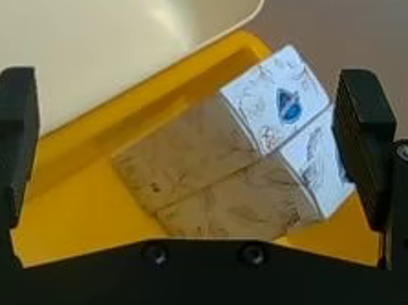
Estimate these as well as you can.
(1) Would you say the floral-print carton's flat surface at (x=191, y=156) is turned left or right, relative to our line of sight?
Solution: left
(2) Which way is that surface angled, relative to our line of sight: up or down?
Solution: down
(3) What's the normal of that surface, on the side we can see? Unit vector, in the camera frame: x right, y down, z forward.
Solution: [-0.58, 0.48, -0.65]
